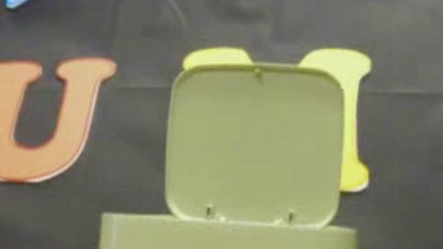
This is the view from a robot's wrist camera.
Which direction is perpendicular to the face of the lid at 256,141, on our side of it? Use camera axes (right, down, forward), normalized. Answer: x=-0.18, y=-0.15, z=-0.97
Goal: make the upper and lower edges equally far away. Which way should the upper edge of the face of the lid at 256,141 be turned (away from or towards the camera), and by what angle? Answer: Turn it towards the camera by 7°
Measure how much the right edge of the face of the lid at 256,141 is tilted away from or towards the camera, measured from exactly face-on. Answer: Towards the camera by 6°
